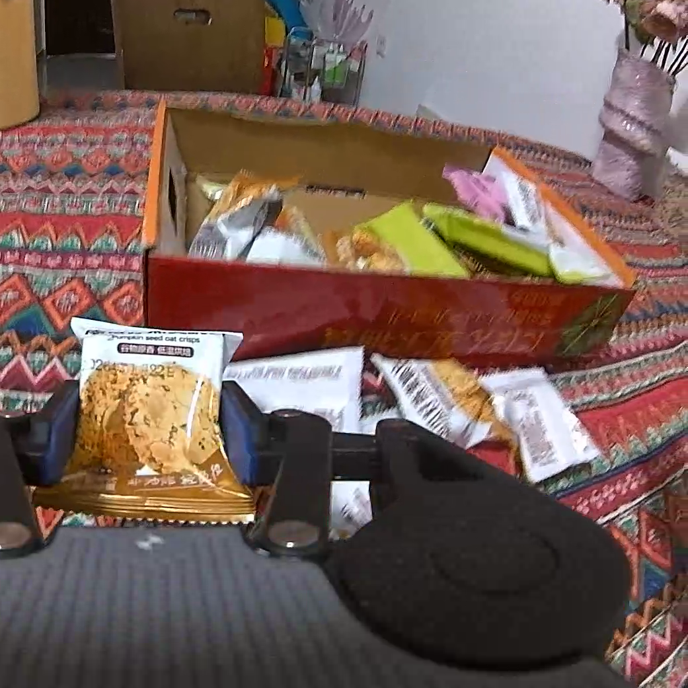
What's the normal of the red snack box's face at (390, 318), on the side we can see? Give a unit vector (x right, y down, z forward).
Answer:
[0.21, 0.76, -0.62]
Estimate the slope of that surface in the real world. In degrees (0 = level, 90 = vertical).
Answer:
85 deg
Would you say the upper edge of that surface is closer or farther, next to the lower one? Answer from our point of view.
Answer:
closer
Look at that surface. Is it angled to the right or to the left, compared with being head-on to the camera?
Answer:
right
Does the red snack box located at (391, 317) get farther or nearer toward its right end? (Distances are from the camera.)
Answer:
farther
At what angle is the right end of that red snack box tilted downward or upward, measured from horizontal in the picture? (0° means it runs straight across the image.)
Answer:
down by 5 deg
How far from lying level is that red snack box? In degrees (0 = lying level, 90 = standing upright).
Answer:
4 deg
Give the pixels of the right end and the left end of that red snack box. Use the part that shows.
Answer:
(632, 335) and (141, 294)
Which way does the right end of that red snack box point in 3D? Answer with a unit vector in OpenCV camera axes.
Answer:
[0.91, 0.07, 0.40]
